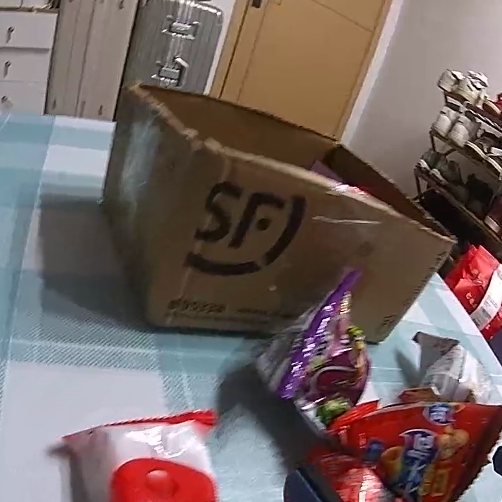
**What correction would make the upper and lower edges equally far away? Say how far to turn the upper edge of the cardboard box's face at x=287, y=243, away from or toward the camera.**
turn it 38° away from the camera

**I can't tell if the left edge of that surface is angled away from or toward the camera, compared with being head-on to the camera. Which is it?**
toward the camera

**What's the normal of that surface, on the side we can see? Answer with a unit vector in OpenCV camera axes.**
[0.32, 0.58, -0.75]

